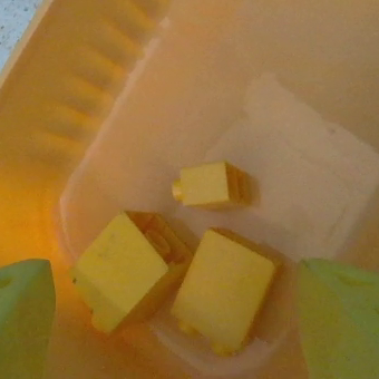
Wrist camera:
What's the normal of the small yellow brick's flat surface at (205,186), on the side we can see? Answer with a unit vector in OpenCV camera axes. [-0.39, -0.07, -0.92]
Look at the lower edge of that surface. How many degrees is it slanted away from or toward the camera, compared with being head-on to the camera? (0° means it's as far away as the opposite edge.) 5 deg toward the camera.
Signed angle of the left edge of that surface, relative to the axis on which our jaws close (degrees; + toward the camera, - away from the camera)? -25
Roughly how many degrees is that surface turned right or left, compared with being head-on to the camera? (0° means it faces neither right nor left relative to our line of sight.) 21 deg left.
